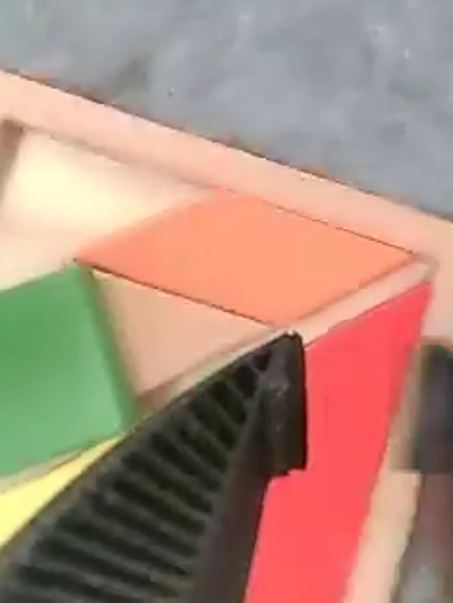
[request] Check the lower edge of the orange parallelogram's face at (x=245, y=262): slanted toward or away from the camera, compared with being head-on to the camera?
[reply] toward
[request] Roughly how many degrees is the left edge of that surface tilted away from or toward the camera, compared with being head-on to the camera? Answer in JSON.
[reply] {"direction": "none", "degrees": 0}
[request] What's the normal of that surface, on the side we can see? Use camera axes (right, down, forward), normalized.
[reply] (-0.02, -0.11, -0.99)
